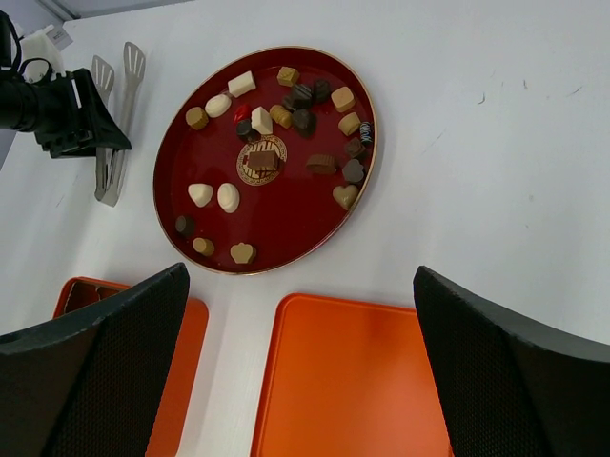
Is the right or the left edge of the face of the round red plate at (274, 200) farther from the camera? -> The left edge
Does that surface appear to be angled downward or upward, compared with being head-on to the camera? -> Upward
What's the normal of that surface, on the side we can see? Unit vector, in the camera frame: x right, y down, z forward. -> x=-0.37, y=-0.27, z=-0.89
